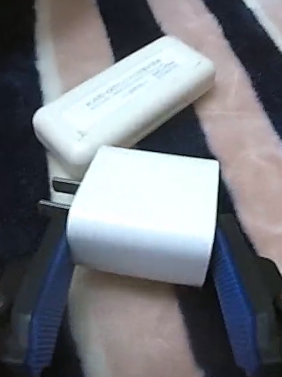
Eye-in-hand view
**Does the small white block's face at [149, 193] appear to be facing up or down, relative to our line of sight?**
up

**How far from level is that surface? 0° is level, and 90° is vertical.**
17 degrees

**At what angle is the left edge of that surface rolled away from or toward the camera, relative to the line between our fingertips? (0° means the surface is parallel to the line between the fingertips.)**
0 degrees

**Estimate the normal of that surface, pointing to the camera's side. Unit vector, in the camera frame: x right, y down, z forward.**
x=0.01, y=-0.71, z=-0.70

